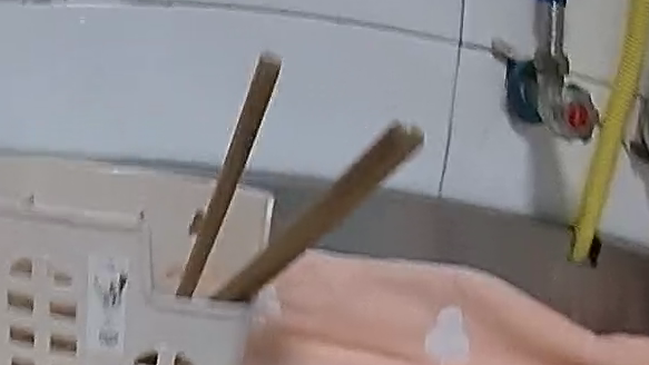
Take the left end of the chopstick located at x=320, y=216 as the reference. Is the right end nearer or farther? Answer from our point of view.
Nearer.
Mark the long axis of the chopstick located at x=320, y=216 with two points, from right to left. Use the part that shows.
x=416, y=126 and x=221, y=305
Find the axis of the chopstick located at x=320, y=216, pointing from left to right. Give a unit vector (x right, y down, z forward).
(0.58, -0.55, -0.61)
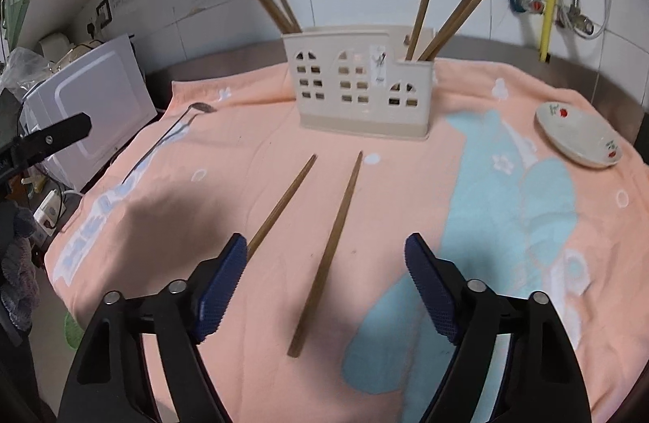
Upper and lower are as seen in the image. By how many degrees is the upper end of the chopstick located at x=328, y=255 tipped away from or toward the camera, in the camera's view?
34 degrees away.
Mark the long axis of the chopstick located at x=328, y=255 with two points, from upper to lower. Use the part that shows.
x=361, y=151 and x=291, y=357
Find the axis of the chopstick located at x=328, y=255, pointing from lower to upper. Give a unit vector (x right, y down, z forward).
(0.29, -0.75, 0.60)
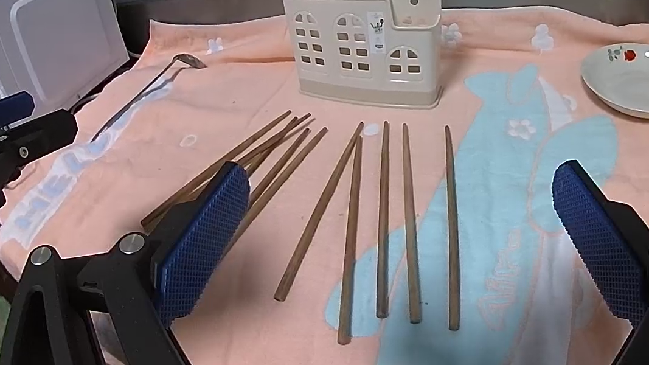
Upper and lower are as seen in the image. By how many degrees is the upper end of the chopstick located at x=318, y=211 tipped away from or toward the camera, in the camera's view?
37 degrees away.
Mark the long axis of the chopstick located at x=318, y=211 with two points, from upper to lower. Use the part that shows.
x=361, y=121 and x=277, y=300
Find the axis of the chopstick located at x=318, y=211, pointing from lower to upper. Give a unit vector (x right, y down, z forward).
(0.35, -0.70, 0.62)
